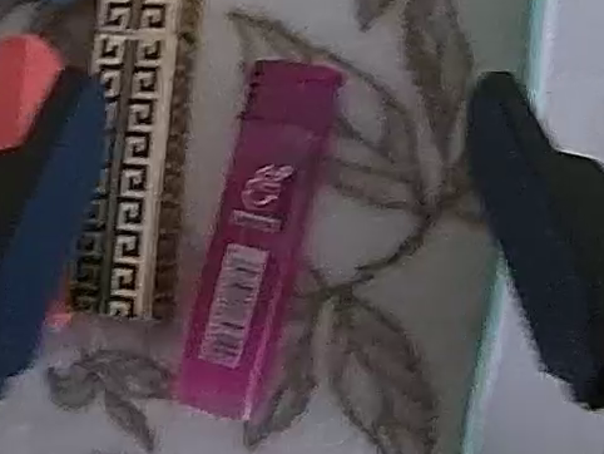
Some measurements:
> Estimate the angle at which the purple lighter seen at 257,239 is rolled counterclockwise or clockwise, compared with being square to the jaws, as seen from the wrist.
Clockwise by 14°
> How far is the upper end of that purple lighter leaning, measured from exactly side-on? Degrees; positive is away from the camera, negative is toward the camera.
0
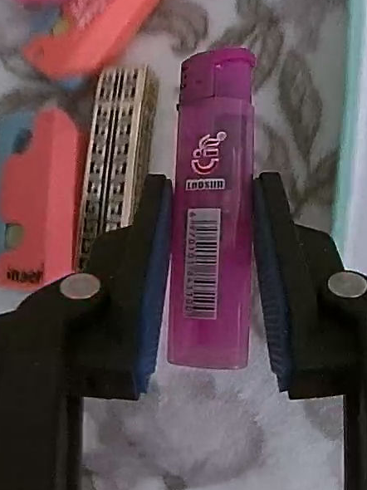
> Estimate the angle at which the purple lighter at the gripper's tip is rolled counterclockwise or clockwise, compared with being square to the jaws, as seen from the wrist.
Clockwise by 3°
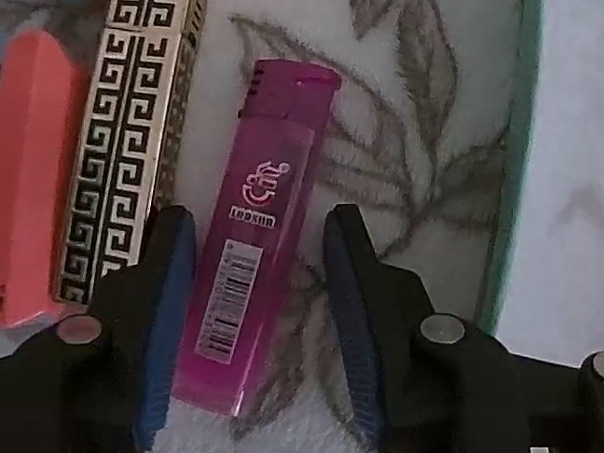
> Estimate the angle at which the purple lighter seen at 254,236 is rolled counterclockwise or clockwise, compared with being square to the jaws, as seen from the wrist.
Clockwise by 18°
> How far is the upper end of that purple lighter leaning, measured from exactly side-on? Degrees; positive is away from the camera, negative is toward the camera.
1
